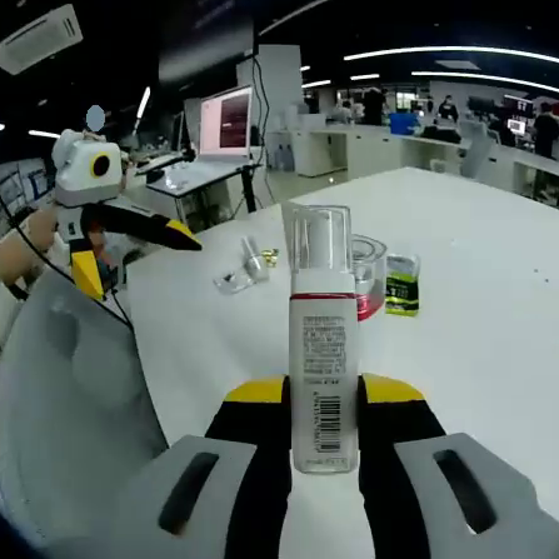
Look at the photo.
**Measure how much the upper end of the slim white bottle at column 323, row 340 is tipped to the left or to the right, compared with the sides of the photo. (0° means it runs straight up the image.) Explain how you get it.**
Ends: upper column 320, row 204; lower column 326, row 472
Result: 1° to the left

